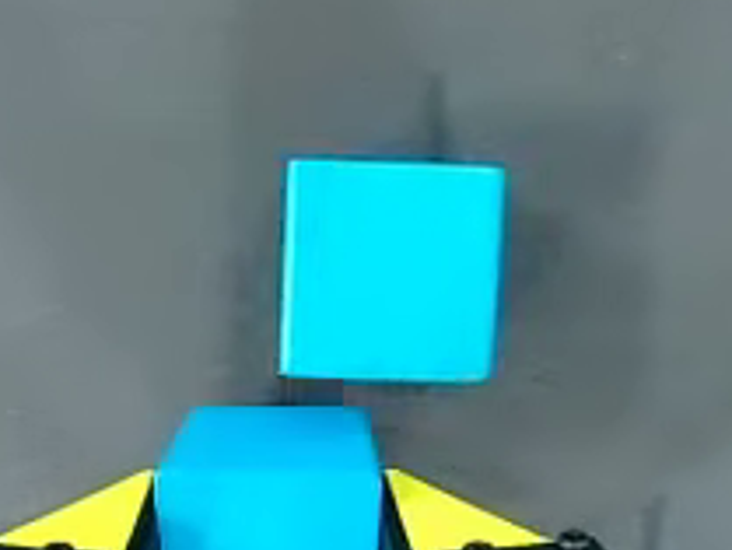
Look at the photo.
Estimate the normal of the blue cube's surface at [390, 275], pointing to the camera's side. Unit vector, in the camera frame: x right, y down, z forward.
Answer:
(0.01, 0.13, -0.99)
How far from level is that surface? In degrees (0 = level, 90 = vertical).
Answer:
0 degrees
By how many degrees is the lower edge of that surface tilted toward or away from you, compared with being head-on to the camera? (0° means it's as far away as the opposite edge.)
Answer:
away by 7 degrees
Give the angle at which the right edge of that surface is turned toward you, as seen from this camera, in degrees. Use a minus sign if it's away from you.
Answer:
-3
